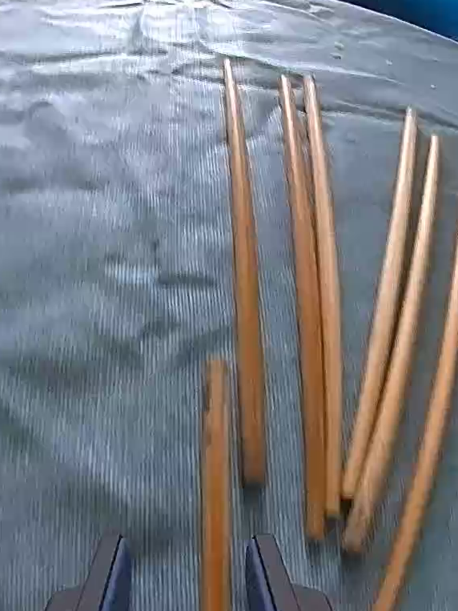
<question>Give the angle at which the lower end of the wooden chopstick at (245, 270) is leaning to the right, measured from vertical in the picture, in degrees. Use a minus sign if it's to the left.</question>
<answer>3</answer>
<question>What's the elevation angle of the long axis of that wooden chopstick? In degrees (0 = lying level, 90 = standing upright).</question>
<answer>0 degrees</answer>
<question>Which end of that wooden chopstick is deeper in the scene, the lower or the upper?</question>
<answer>upper</answer>
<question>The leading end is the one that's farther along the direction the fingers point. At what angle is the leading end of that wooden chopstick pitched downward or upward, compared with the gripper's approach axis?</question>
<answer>up by 53 degrees</answer>
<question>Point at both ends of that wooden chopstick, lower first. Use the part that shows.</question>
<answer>(253, 485) and (229, 58)</answer>
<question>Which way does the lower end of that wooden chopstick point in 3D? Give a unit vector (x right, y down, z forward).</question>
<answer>x=0.02, y=0.82, z=-0.58</answer>
